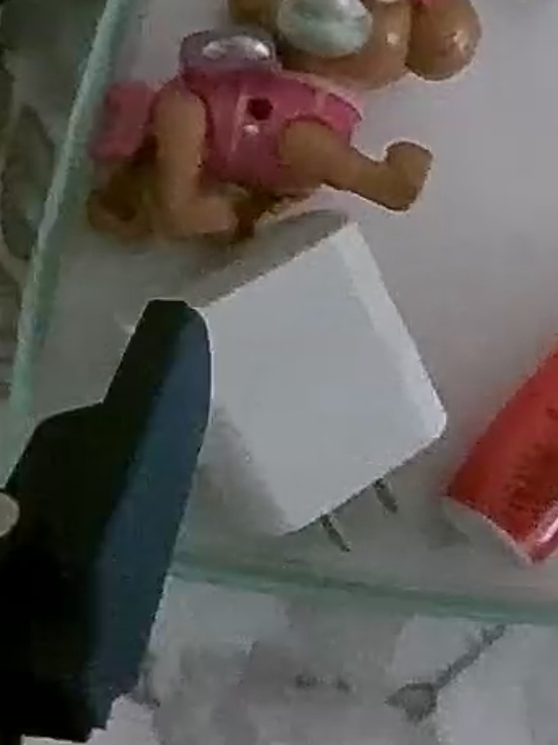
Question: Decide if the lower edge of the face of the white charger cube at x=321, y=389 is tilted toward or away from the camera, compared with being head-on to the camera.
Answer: away from the camera

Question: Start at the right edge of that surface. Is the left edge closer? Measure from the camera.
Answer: yes

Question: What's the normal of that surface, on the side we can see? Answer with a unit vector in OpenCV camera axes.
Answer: (0.22, 0.17, -0.96)

